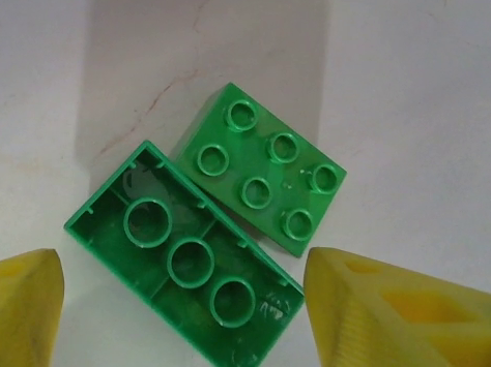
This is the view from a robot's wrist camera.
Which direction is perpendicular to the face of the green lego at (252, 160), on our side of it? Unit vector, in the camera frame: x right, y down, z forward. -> [0.39, -0.03, -0.92]
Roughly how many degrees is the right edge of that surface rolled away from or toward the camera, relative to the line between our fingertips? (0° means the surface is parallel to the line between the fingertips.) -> 15° away.
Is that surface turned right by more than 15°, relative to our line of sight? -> Yes.
